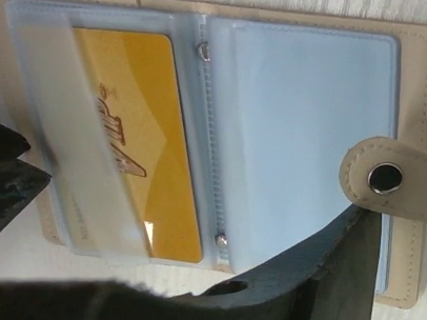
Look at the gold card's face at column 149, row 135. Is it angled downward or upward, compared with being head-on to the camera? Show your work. Normal (right, down, forward): (-0.55, 0.34, -0.77)
Result: down
